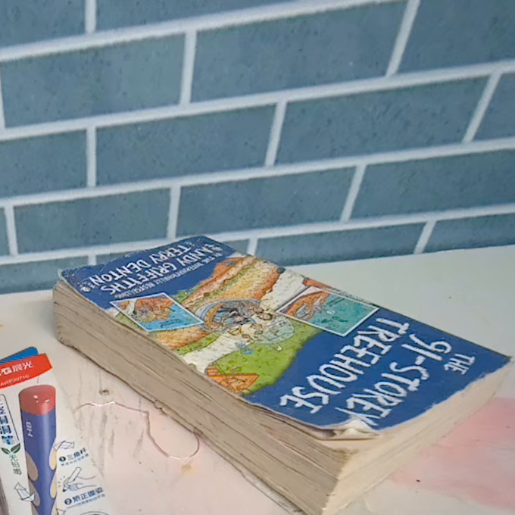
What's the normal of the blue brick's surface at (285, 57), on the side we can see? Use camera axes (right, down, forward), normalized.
[0.25, 0.40, -0.88]

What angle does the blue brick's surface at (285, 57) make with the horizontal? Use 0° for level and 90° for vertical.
88 deg

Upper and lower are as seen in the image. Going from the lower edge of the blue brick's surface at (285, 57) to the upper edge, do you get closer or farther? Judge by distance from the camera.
closer

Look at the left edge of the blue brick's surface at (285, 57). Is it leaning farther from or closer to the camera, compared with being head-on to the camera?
closer to the camera

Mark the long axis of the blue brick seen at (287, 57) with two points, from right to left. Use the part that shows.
(392, 48) and (194, 65)

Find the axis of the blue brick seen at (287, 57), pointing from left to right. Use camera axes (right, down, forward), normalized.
[0.96, 0.04, 0.29]

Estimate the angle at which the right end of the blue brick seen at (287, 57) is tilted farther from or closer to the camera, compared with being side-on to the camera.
17 deg farther from the camera

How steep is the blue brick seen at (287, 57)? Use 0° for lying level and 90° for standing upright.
3 deg

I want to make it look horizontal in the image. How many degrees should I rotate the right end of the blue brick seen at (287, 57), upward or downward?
turn it 5 deg downward

